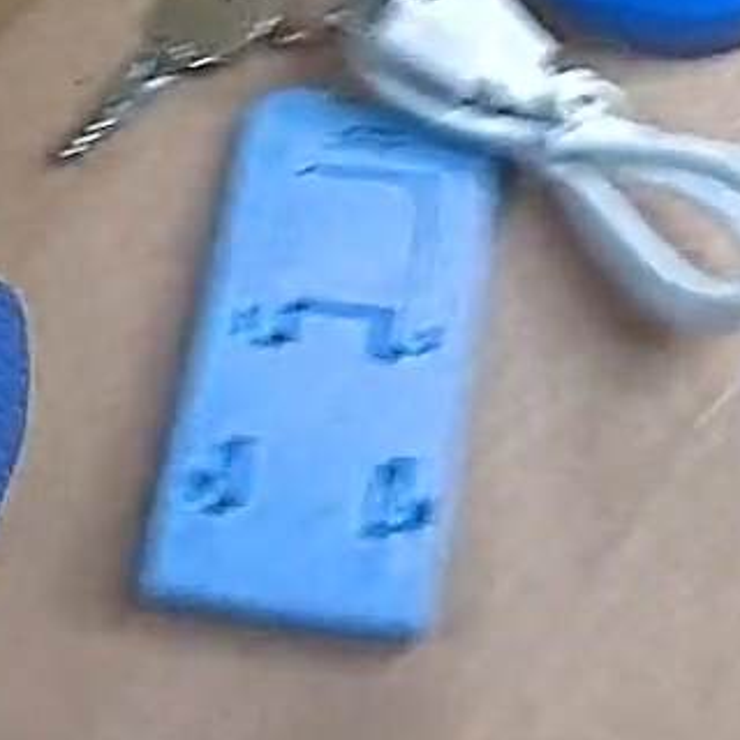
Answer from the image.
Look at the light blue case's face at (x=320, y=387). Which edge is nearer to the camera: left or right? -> Right
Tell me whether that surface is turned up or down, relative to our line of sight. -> Up
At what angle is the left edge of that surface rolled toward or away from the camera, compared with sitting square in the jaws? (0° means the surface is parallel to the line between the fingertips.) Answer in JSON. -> {"direction": "away", "degrees": 6}
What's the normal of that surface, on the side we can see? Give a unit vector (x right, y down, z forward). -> x=-0.11, y=-0.33, z=-0.94
